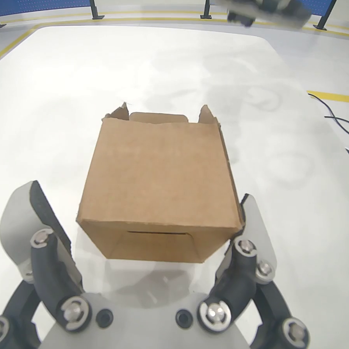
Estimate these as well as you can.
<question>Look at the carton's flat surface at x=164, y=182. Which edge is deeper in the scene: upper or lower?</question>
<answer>The upper edge.</answer>
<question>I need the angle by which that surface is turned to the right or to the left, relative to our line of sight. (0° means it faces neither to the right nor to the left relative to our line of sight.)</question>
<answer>5° to the right.</answer>
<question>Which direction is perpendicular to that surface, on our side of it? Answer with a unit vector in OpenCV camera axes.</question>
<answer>x=0.11, y=-0.62, z=-0.78</answer>
